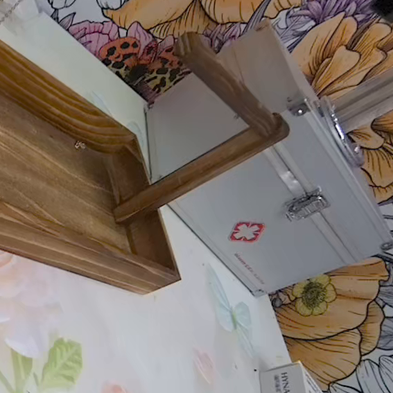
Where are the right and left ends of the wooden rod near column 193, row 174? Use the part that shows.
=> column 286, row 121 and column 114, row 219
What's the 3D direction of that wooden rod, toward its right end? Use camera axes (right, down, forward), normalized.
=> (0.85, -0.45, -0.27)
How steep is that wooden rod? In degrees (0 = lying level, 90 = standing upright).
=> 89 degrees
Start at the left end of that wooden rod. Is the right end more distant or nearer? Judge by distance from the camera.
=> Nearer
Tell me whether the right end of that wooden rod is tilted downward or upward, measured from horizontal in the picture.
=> Upward
